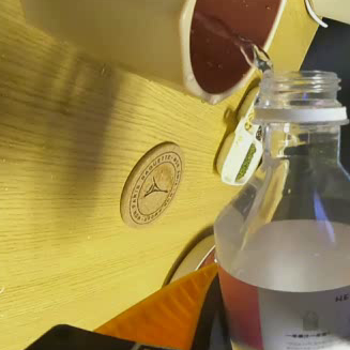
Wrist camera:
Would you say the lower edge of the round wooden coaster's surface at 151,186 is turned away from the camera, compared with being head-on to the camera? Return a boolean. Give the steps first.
Normal (right, down, forward): (0.82, 0.33, -0.47)
Result: True
